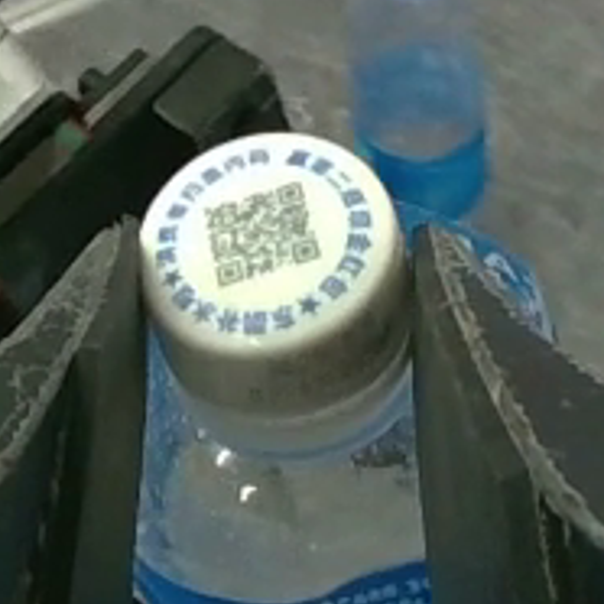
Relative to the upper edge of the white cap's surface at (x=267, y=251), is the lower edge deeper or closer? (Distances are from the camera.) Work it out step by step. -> Normal (right, down, forward): (-0.17, -0.53, -0.83)
Result: Closer
